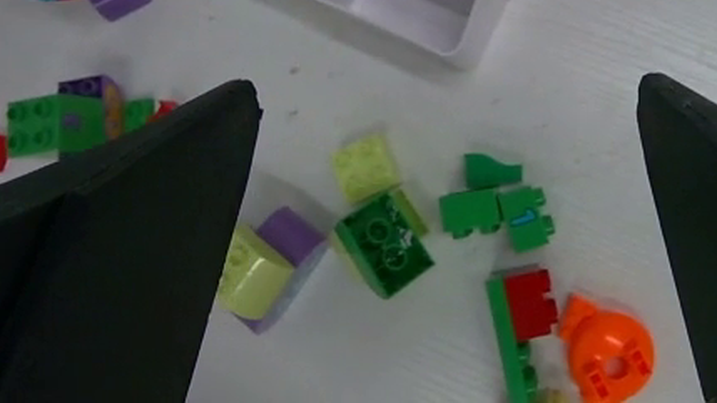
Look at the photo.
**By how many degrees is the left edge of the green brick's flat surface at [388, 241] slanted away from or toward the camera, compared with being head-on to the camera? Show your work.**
Normal (right, down, forward): [-0.05, -0.09, -0.99]
Result: away from the camera by 1 deg

